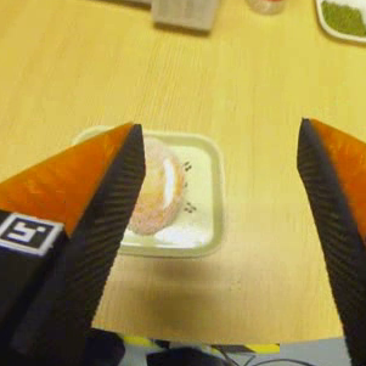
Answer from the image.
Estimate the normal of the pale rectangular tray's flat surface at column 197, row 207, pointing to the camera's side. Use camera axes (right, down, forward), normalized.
(0.03, -0.21, -0.98)
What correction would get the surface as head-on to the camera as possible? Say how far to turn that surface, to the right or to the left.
turn it left by 4°
